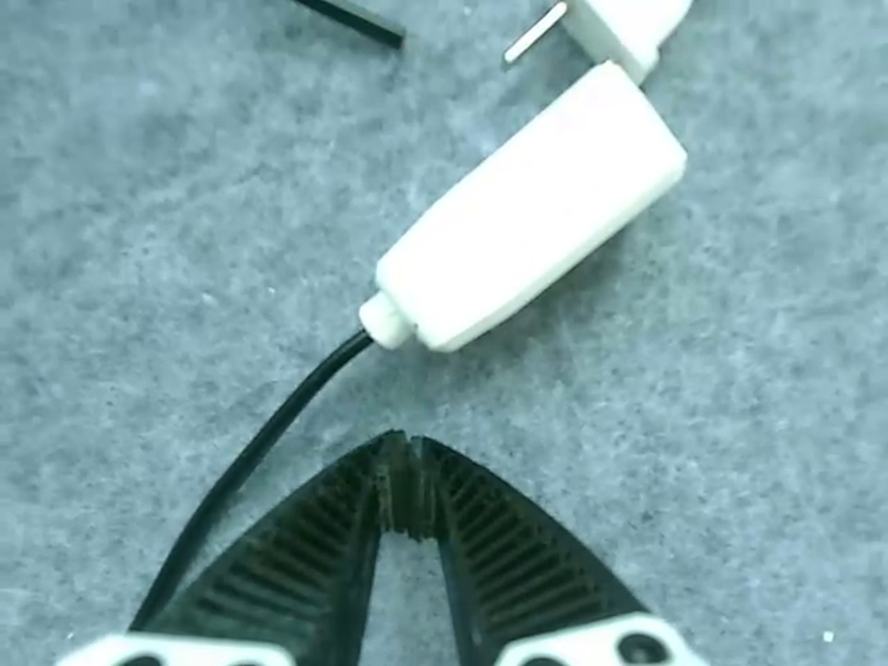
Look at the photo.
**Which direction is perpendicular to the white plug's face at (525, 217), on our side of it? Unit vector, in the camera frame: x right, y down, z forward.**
[-0.14, 0.06, -0.99]

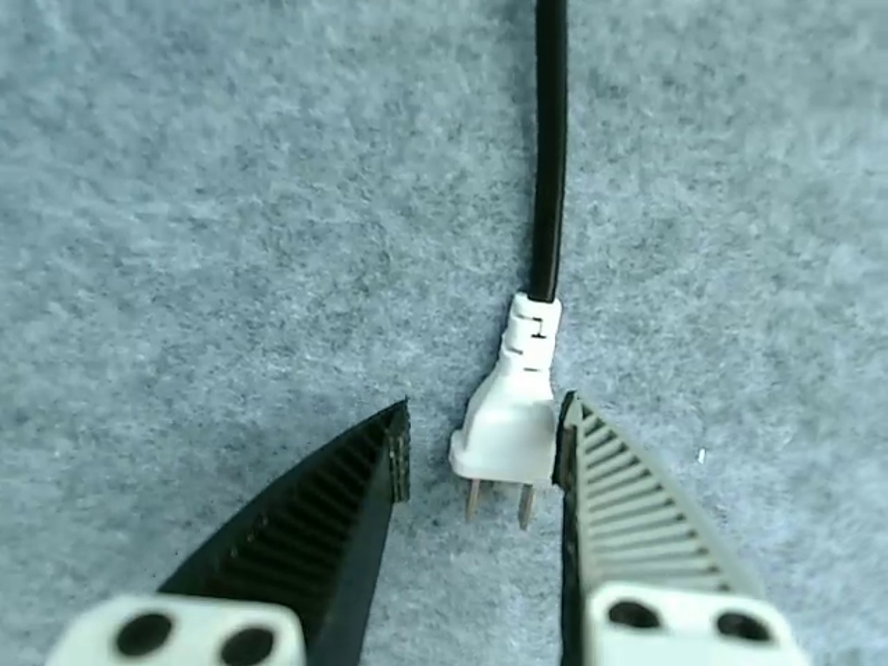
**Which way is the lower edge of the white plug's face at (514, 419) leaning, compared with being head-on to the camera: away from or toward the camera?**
Away from the camera.

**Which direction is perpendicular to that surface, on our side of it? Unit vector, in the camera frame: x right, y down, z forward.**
[0.02, 0.39, -0.92]

